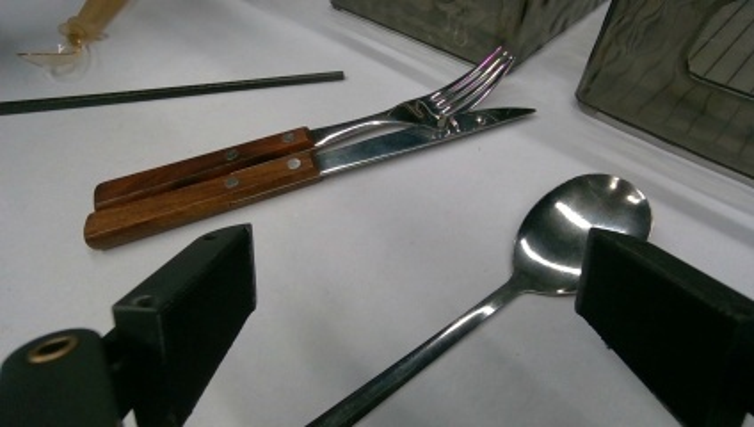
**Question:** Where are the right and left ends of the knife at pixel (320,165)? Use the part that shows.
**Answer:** (533,106) and (83,232)

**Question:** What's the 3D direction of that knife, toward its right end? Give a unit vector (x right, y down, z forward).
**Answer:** x=0.94, y=-0.29, z=0.18

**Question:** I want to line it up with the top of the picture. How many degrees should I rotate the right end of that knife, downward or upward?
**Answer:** turn it 16 degrees downward

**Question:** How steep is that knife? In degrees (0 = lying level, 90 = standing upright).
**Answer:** 2 degrees

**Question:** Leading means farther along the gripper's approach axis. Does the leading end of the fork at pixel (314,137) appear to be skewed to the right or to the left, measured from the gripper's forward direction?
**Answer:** to the right

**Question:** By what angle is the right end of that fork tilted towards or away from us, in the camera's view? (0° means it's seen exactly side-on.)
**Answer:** 7 degrees away from us

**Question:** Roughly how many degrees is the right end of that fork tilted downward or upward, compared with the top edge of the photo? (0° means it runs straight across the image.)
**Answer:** 15 degrees upward

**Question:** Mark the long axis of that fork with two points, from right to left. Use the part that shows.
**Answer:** (518,84) and (89,197)

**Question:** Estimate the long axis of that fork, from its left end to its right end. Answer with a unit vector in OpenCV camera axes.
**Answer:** x=0.94, y=-0.29, z=0.19

